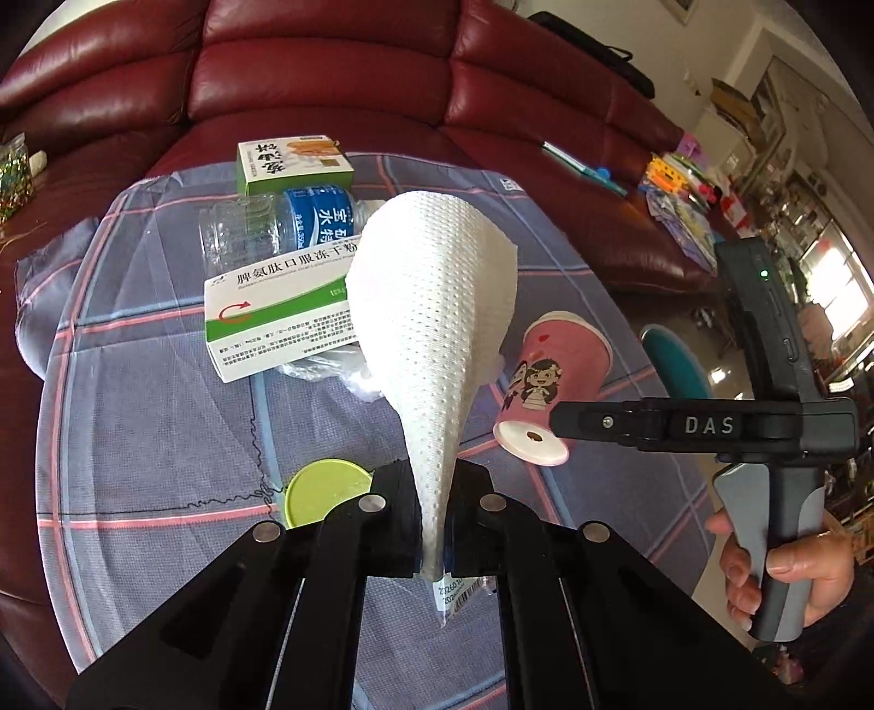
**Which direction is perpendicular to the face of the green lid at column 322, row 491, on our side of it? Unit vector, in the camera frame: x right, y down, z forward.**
[0.30, -0.53, -0.79]

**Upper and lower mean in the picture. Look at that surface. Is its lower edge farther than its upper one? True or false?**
false

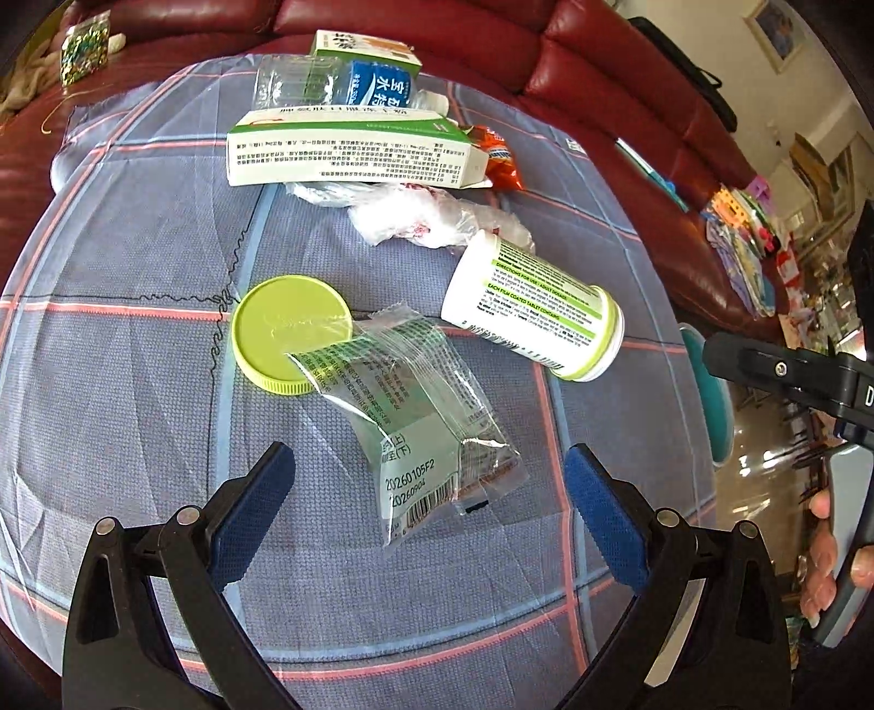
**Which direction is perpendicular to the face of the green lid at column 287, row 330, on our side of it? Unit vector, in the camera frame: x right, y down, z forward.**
[0.36, -0.40, -0.85]

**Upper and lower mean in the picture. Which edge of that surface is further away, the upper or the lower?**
upper

